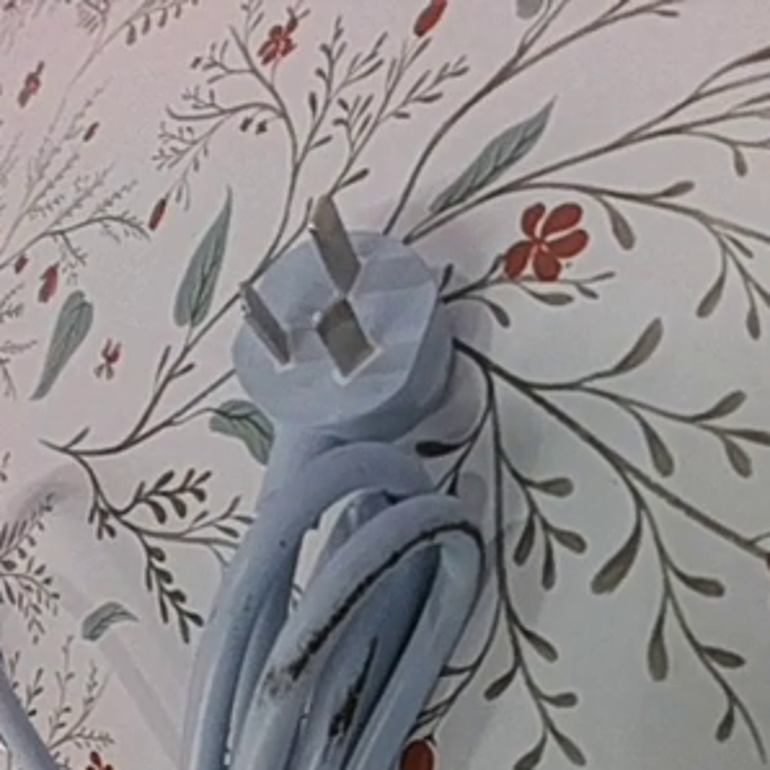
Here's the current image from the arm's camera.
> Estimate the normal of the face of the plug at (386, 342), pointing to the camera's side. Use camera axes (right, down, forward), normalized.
(-0.19, -0.42, -0.89)
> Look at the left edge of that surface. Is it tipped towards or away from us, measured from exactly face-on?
Away from us
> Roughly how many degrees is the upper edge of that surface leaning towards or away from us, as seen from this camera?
Away from us by 28 degrees
